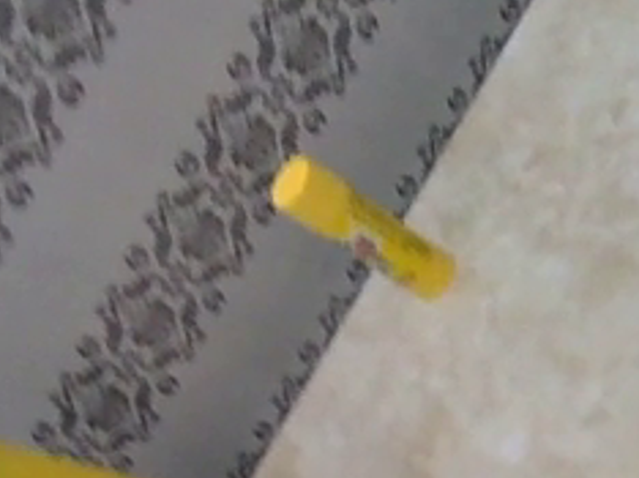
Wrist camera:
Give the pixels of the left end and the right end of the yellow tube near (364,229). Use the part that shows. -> (278,172) and (448,286)
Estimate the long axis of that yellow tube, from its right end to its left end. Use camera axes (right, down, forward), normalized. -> (-0.73, -0.45, -0.51)
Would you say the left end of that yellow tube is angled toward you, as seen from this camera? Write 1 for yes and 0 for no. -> 1
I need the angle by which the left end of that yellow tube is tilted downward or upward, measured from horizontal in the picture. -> upward by 34°
